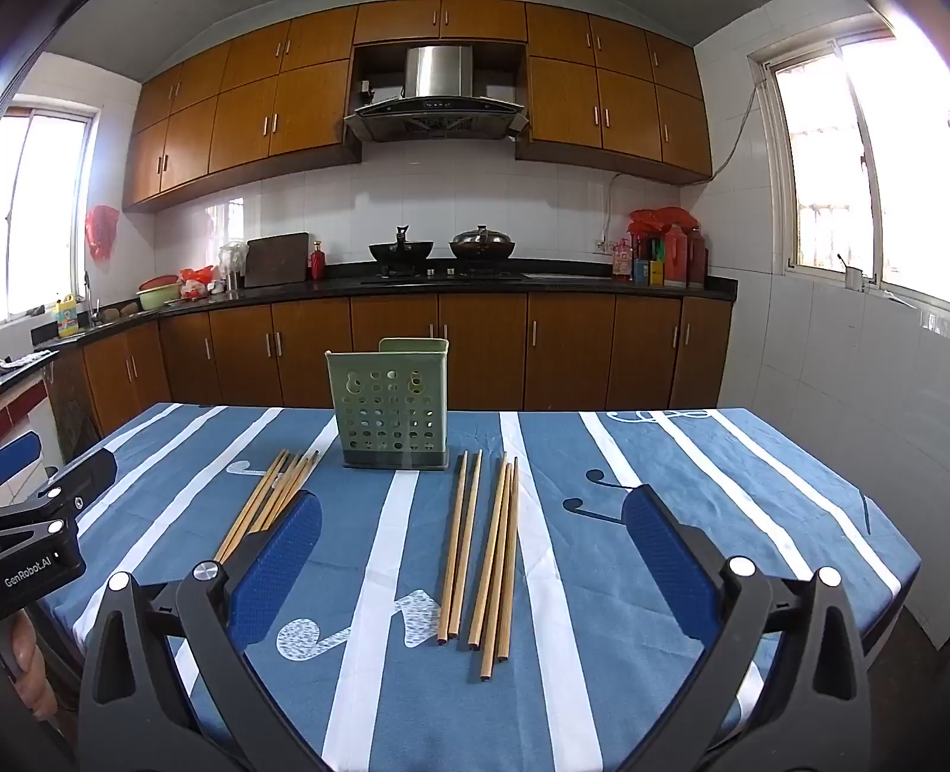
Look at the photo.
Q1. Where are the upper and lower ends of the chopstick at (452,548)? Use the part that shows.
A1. (464,450) and (441,644)

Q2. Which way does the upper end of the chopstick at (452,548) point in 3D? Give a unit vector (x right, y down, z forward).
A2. x=0.04, y=-0.33, z=0.94

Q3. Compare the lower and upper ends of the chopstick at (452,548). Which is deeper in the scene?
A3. Upper

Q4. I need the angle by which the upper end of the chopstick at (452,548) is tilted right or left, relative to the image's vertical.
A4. Right by 7 degrees

